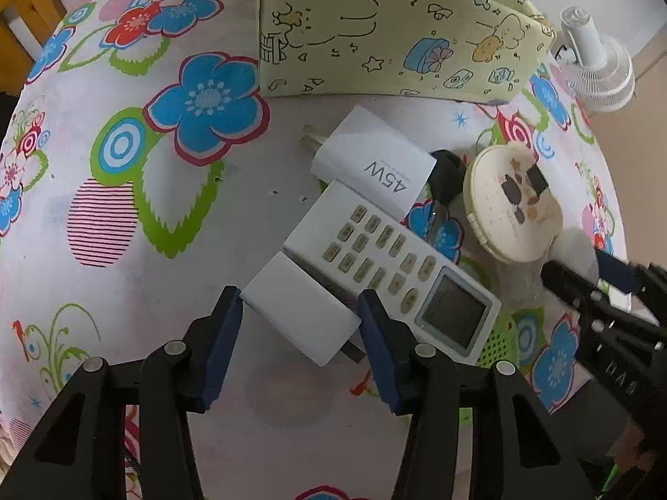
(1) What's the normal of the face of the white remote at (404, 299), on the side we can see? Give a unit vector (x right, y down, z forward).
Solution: [0.16, -0.23, -0.96]
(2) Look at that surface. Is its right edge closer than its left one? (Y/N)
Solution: N
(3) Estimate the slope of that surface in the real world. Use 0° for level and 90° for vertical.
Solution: 6 degrees
